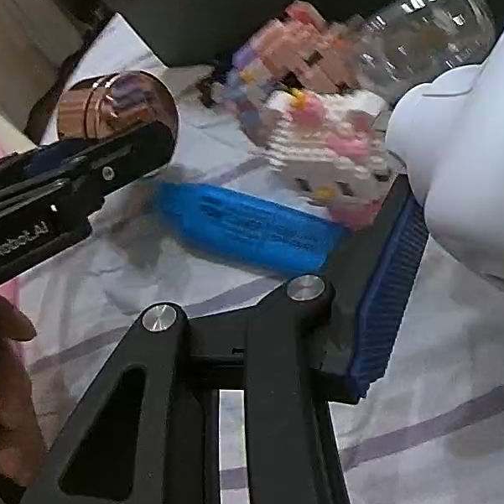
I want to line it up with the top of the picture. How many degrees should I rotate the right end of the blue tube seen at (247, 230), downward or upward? Turn it up by 18 degrees.
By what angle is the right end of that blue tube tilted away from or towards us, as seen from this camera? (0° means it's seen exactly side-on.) Towards by 44 degrees.
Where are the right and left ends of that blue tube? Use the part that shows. (344, 257) and (154, 197)
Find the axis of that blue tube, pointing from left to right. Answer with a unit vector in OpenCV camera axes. (0.73, 0.21, -0.65)
